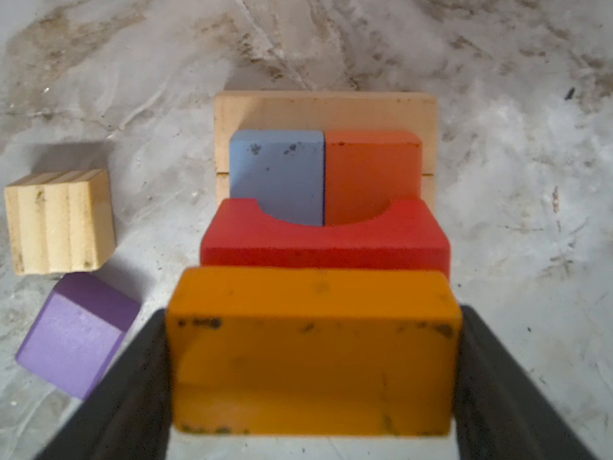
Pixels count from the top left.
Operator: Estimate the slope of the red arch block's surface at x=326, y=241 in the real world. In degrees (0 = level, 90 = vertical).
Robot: 87 degrees
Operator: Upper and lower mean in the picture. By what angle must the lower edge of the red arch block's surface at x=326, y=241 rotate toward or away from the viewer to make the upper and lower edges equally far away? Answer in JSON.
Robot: {"turn": "away", "degrees": 61}
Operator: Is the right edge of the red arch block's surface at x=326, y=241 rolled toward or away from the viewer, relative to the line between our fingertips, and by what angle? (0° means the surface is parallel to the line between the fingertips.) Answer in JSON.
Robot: {"direction": "none", "degrees": 0}
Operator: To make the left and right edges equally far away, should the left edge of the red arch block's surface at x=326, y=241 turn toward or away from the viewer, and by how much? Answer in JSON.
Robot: {"turn": "away", "degrees": 2}
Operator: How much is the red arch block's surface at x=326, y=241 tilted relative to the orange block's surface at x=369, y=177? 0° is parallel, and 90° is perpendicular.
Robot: 84 degrees
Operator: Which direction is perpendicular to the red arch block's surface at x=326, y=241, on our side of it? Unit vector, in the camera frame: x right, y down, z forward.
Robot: [0.00, -0.89, -0.46]
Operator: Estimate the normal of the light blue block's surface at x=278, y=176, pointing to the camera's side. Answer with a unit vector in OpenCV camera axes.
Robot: [-0.02, 0.38, -0.93]
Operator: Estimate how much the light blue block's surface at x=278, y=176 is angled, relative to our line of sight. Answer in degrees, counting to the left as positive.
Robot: 5
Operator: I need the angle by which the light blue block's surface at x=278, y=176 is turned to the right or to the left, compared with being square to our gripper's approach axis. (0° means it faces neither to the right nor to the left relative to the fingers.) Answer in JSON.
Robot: {"direction": "left", "degrees": 1}
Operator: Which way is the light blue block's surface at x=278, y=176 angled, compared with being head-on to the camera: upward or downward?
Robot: Down
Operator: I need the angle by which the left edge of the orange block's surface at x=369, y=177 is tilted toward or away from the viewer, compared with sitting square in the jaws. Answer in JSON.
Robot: {"direction": "away", "degrees": 1}
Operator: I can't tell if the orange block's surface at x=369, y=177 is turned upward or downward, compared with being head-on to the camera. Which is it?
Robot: Down
